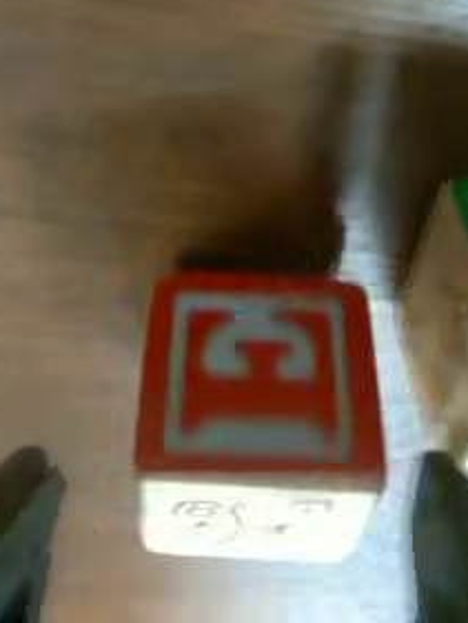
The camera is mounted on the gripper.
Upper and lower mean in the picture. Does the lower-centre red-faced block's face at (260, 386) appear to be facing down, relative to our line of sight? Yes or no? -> no
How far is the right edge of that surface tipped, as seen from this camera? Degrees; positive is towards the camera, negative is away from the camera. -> -7
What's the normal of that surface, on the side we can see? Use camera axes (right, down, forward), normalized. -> [0.07, -0.54, -0.84]
